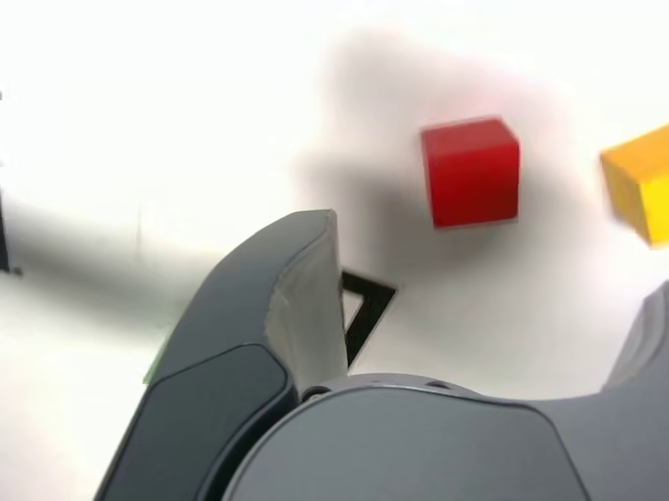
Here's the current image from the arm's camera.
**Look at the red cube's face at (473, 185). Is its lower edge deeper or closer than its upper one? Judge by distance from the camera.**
deeper

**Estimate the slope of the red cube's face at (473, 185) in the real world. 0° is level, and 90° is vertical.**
4°

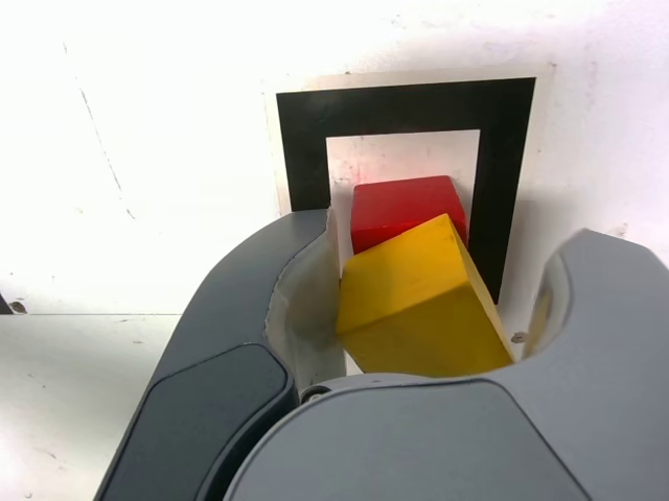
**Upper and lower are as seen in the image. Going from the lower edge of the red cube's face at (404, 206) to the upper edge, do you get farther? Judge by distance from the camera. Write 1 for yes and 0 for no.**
1

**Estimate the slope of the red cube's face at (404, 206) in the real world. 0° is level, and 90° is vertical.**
89°

